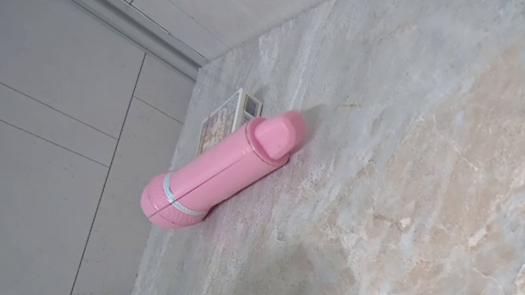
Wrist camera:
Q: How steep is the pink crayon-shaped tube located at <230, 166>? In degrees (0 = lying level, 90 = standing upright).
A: 3 degrees
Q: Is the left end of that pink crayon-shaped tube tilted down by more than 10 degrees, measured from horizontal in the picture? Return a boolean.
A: true
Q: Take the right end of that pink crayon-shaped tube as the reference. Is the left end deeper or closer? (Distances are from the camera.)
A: deeper
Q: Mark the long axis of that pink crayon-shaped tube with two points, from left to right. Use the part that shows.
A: <150, 220> and <303, 118>
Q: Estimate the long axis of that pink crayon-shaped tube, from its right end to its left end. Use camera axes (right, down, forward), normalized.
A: x=-0.52, y=0.38, z=0.77
